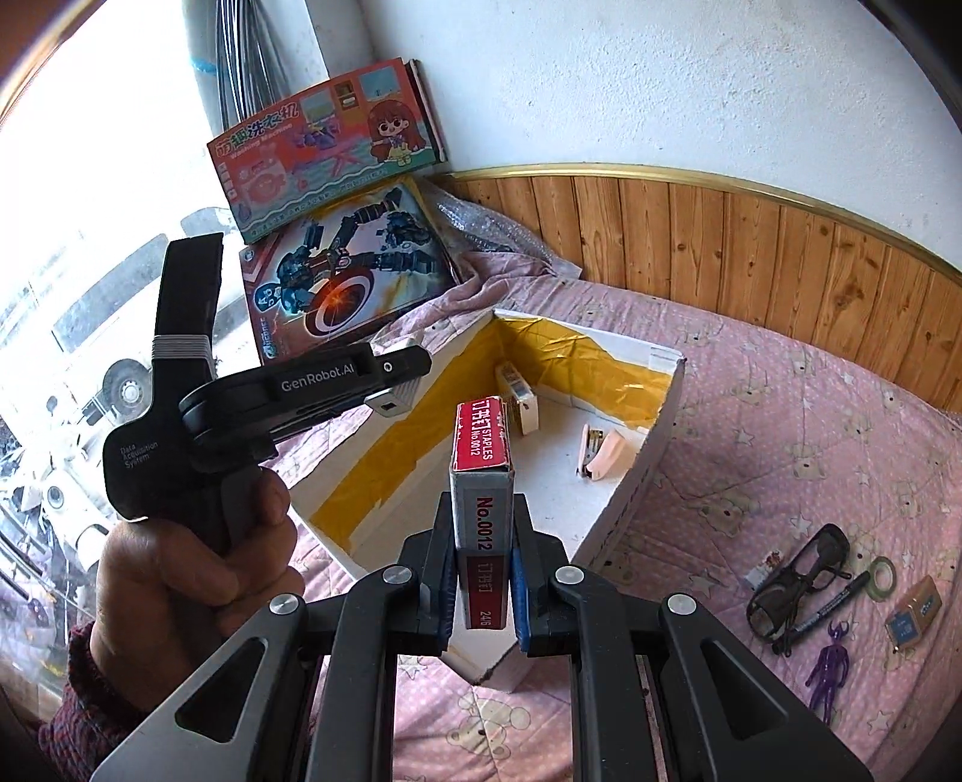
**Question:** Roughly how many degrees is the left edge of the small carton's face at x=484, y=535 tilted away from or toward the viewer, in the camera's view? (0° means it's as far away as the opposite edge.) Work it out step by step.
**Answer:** Normal (right, down, forward): [0.00, 0.33, -0.94]
Result: Toward by 1 deg

